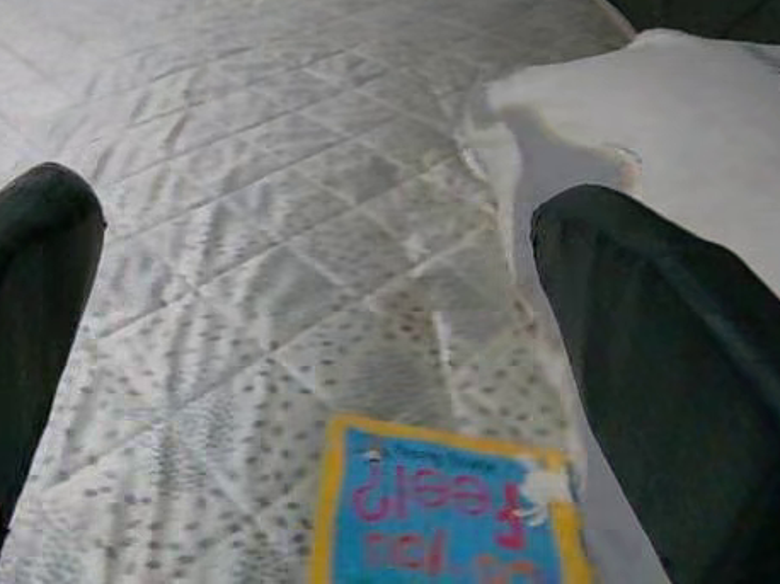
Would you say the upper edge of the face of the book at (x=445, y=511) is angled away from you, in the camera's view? yes
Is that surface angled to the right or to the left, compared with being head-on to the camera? to the right
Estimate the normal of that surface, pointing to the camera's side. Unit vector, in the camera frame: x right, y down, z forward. x=0.12, y=-0.73, z=-0.68
